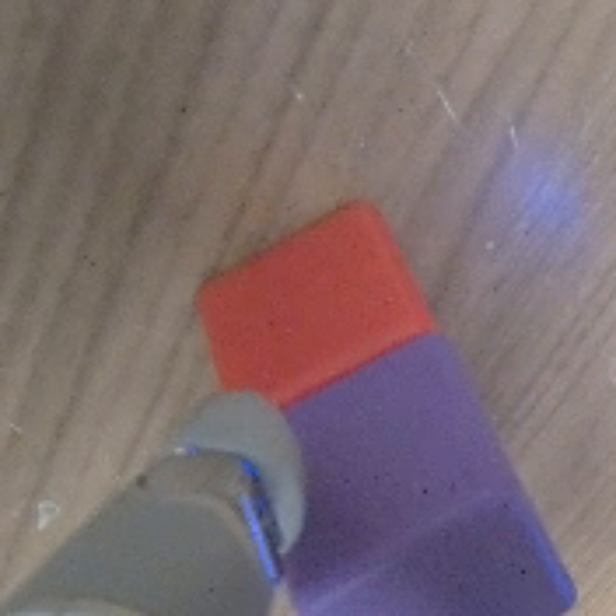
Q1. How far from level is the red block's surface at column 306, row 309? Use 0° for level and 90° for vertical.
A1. 88°

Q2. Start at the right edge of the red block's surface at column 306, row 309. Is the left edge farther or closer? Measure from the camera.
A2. farther

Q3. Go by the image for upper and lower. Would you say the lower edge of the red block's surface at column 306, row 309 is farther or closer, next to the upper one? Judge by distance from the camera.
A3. closer

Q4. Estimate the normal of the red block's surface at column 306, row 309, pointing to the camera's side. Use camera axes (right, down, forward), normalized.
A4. [-0.45, -0.71, -0.54]

